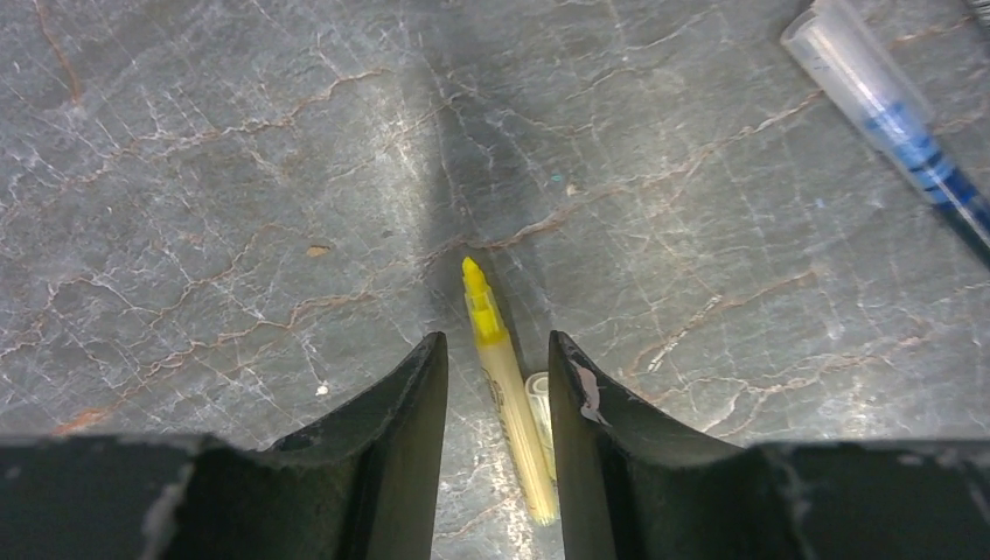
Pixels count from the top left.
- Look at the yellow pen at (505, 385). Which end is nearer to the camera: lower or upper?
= the upper end
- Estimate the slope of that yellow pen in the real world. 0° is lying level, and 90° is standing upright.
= 2 degrees
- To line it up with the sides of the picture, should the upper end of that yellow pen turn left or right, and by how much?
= turn it 17 degrees right
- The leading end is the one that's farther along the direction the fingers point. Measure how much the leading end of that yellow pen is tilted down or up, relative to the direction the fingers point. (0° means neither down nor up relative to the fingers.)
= 62 degrees up
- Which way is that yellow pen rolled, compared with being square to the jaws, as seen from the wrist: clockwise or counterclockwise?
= counterclockwise
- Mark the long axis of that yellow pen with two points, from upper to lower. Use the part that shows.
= (467, 258) and (547, 524)
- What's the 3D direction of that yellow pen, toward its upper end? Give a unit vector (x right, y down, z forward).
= [-0.25, -0.89, -0.37]
